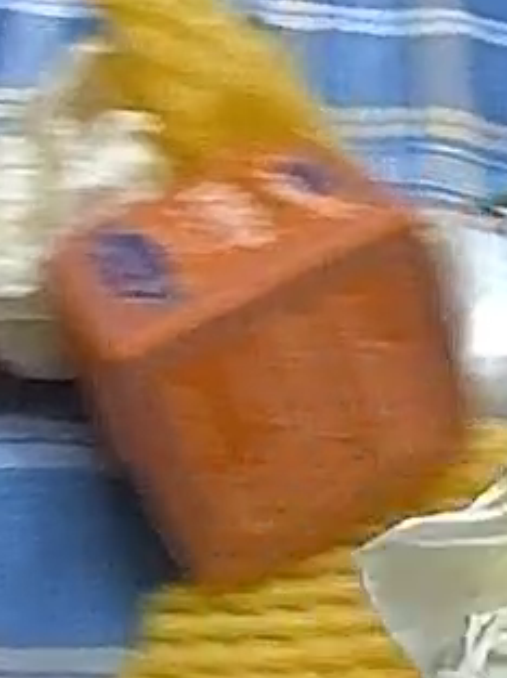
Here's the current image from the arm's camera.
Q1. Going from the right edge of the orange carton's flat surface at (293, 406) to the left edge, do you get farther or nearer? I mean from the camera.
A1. nearer

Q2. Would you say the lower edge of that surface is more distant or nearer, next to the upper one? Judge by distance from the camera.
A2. more distant

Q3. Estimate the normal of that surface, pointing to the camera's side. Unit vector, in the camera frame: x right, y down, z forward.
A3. (0.34, 0.38, -0.86)

